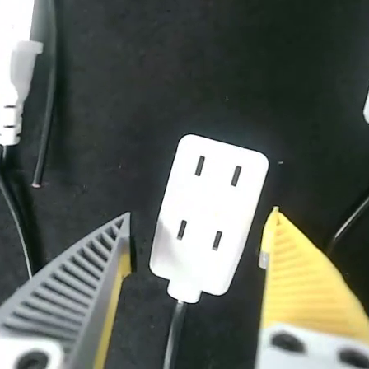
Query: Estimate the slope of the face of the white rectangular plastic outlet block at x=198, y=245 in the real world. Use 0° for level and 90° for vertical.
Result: 5 degrees.
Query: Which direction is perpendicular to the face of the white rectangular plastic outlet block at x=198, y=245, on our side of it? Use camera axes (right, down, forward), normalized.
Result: (0.05, 0.00, -1.00)
